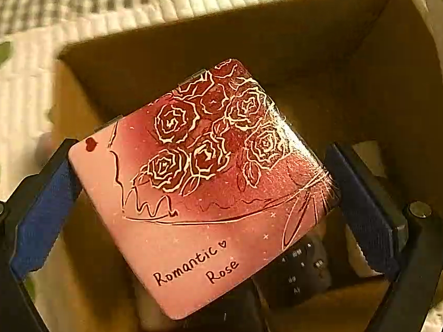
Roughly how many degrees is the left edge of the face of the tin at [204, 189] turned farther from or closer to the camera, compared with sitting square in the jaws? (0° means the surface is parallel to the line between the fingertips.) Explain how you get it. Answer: Normal (right, down, forward): (0.12, -0.11, -0.99)
Line between the fingertips: (1.00, -0.01, 0.06)
Result: closer by 3 degrees
